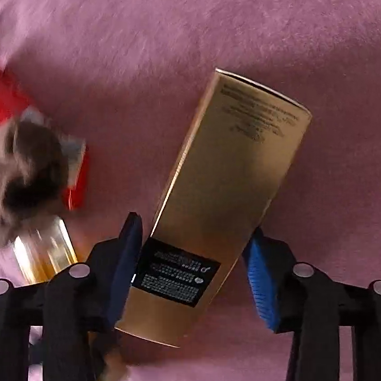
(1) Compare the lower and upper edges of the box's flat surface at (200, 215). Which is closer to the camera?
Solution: The upper edge.
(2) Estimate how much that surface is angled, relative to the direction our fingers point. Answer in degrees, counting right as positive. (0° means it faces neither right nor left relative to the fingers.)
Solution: -3
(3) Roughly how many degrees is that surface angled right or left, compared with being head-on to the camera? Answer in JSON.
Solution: {"direction": "left", "degrees": 1}
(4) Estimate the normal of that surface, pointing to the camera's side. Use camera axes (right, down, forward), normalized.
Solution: x=-0.04, y=0.32, z=-0.95
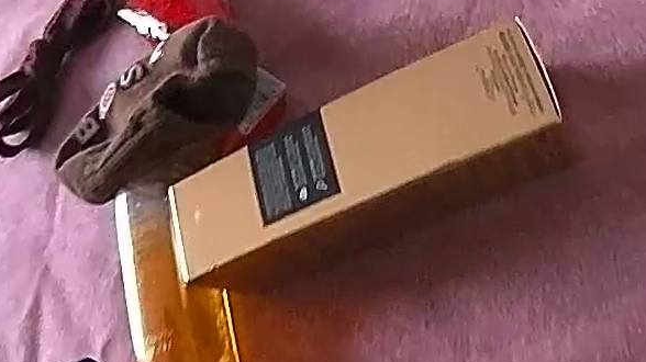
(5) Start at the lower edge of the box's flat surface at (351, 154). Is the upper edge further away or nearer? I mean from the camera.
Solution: Further away.
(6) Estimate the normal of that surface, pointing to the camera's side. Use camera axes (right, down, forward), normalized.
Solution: x=-0.48, y=-0.26, z=-0.83
